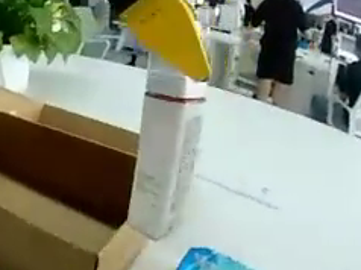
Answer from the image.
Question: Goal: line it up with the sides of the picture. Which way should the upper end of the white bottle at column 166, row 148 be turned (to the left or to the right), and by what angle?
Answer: Turn it 8° to the left

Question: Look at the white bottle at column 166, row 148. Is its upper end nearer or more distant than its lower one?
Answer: Nearer

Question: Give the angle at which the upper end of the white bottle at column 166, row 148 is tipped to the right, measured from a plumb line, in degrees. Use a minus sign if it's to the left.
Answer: -3

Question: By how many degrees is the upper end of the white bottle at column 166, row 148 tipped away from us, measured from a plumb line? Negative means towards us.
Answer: 8

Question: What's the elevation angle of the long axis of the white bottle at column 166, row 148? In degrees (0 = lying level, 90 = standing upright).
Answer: 82°

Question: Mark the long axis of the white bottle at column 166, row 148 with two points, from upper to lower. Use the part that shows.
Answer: column 175, row 57 and column 150, row 238

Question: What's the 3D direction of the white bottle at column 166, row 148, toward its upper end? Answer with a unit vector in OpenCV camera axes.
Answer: (0.14, -0.96, -0.25)

